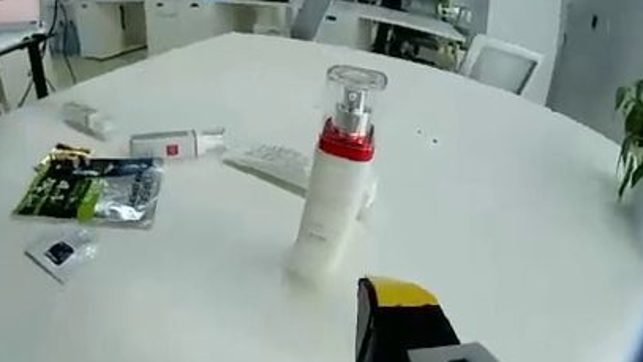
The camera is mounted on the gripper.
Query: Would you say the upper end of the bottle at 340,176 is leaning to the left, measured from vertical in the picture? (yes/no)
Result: no
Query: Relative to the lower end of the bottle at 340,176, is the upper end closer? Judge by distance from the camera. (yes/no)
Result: yes
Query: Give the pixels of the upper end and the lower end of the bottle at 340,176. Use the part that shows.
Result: 357,67 and 310,282
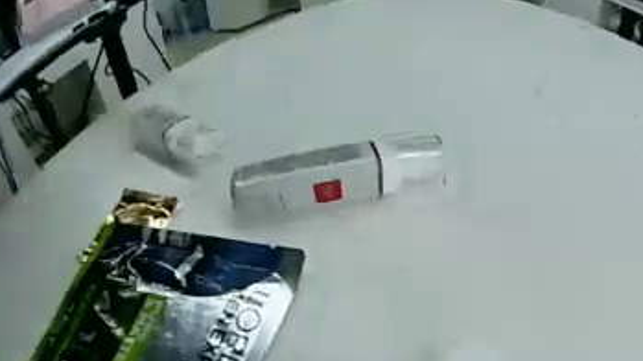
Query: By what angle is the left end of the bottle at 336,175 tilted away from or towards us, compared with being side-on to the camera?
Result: towards us by 6 degrees
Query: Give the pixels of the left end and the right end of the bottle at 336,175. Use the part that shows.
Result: 231,199 and 443,159
